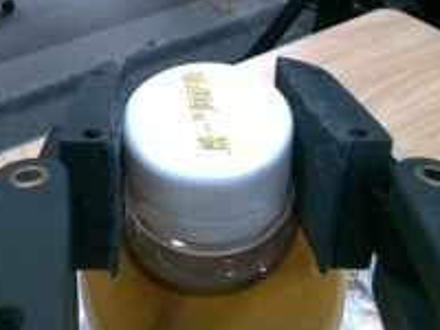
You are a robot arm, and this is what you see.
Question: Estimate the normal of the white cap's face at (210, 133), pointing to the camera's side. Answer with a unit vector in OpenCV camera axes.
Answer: [0.07, -0.68, -0.73]

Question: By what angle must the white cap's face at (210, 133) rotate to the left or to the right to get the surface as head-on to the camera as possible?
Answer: turn it 5° left

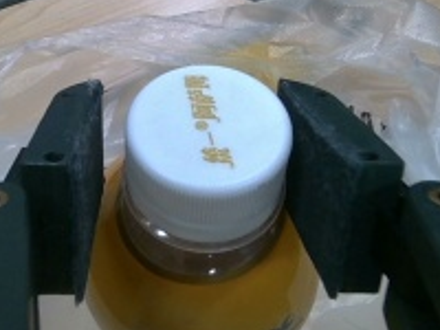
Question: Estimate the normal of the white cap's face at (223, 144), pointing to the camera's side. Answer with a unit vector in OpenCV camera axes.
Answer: [0.17, -0.60, -0.78]

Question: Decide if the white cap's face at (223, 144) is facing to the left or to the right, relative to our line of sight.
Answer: right

